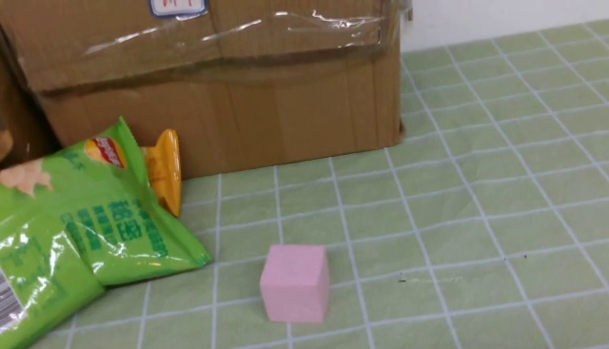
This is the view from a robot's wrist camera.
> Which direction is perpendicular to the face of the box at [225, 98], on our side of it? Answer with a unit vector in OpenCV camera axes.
(0.10, 0.67, -0.73)
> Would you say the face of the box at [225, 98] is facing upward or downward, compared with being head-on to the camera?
downward
